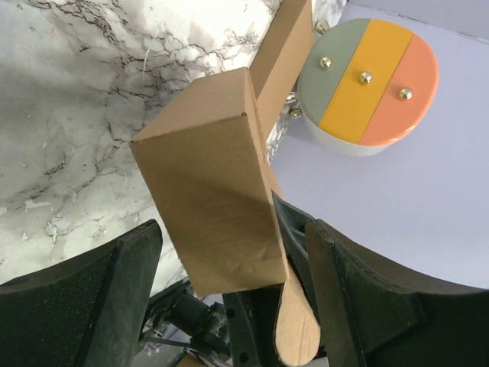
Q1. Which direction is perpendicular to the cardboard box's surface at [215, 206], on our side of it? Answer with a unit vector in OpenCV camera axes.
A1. x=-0.03, y=0.44, z=-0.90

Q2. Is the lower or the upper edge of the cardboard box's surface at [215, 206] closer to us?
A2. Upper.

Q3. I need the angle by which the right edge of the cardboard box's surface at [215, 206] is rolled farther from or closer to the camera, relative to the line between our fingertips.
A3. Closer by 2°.

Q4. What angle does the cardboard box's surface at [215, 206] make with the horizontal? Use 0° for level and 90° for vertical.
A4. 66°.

